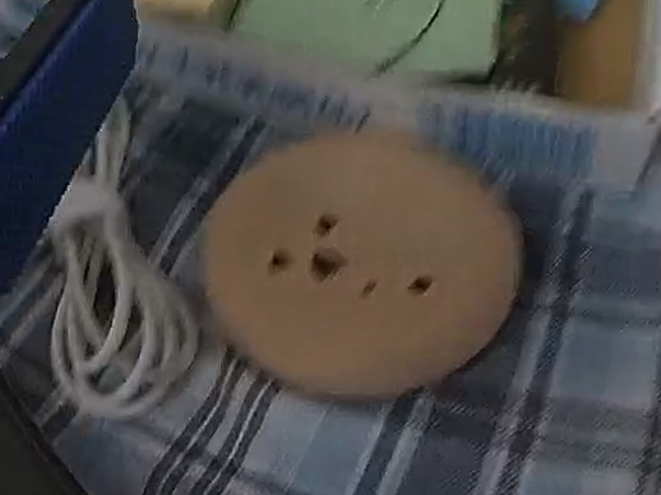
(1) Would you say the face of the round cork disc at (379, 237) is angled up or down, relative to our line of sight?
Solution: up
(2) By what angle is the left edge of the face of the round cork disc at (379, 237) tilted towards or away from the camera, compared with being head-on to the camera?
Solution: away from the camera by 3°
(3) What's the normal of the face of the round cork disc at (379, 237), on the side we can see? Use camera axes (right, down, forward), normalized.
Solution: x=-0.10, y=-0.43, z=-0.90
